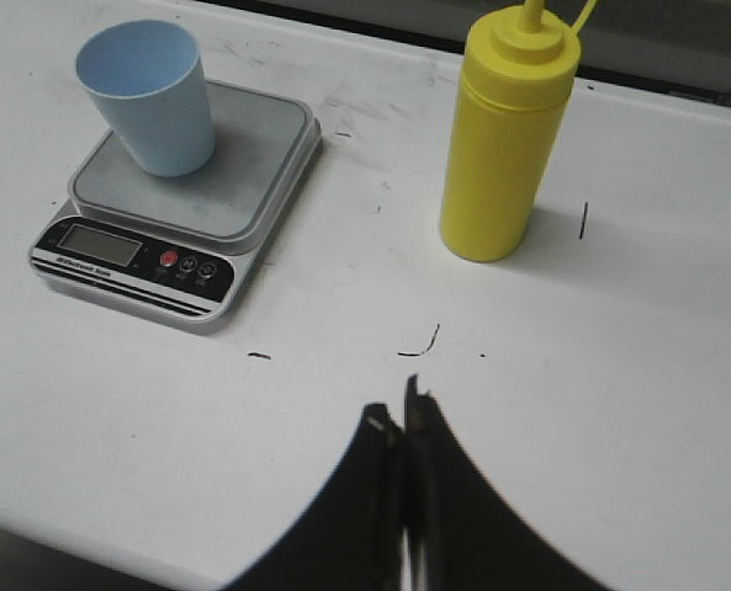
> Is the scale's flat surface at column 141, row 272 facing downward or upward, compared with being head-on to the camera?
Up
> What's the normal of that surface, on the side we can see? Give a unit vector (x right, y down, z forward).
(-0.05, -0.43, -0.90)
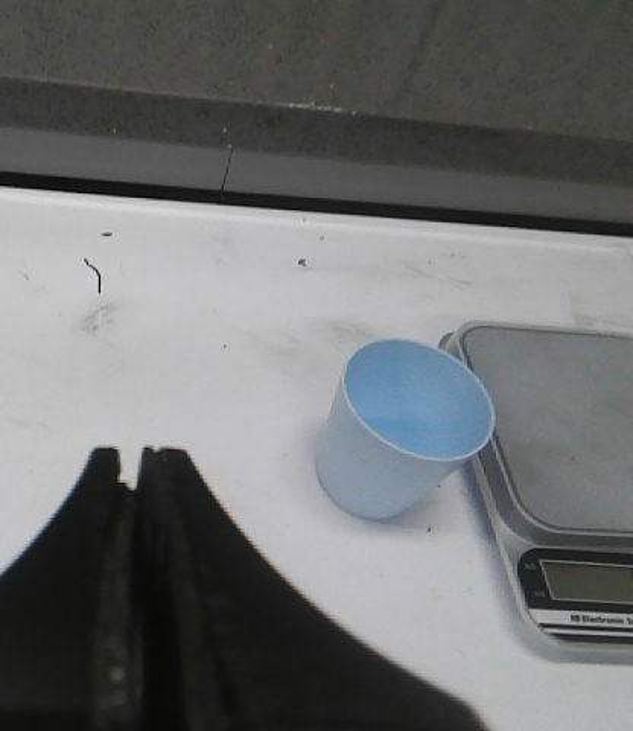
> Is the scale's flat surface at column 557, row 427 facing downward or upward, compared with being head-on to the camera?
Up
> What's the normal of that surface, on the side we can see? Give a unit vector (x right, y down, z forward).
(0.26, -0.61, -0.75)
